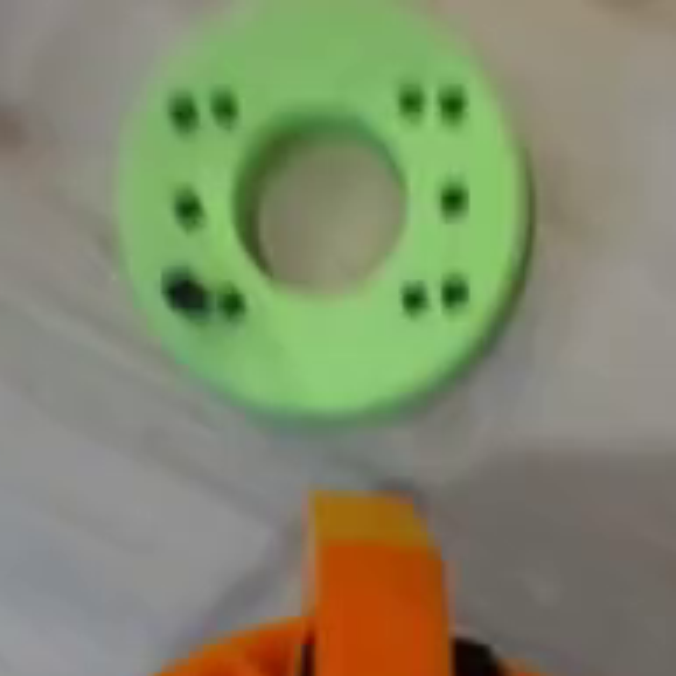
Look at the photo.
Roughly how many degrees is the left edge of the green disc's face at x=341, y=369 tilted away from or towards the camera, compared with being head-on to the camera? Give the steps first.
Normal (right, down, forward): (-0.08, -0.08, -0.99)
Result: away by 5°

